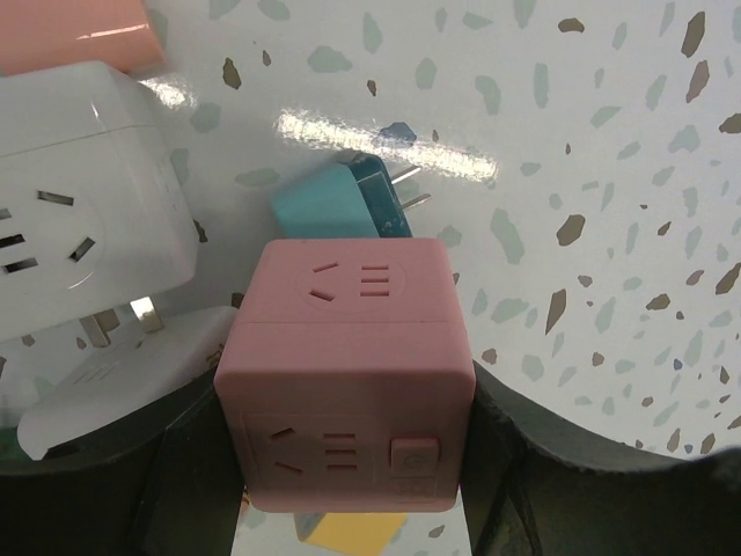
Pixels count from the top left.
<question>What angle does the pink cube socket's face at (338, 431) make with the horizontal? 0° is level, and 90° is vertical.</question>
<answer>23 degrees</answer>
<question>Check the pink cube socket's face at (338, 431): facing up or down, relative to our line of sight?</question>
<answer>down</answer>
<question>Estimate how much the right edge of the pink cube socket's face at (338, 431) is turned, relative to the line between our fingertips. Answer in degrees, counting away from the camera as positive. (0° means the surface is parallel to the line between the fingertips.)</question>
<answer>-2</answer>
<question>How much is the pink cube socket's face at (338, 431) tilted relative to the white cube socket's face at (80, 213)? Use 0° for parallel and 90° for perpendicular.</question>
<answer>24 degrees</answer>
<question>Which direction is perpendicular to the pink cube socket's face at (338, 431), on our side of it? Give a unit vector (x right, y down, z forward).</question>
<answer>x=-0.03, y=0.50, z=-0.86</answer>
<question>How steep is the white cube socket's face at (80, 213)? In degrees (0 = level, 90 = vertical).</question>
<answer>1 degree</answer>
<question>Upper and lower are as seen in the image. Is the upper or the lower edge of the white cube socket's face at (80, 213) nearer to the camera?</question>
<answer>upper</answer>
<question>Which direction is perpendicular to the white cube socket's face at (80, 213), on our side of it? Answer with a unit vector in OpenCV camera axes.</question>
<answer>x=0.33, y=0.29, z=-0.90</answer>
